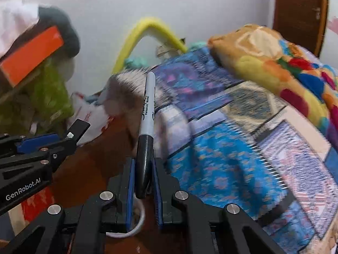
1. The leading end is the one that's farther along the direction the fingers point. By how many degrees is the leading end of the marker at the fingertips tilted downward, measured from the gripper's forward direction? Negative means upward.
-38
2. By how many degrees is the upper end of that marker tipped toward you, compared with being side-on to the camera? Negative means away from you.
-39
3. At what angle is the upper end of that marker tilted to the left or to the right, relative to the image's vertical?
Right by 5 degrees.
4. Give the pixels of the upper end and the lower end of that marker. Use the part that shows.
(151, 72) and (140, 198)
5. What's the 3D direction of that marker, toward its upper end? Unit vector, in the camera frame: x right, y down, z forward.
(-0.01, -0.81, 0.59)
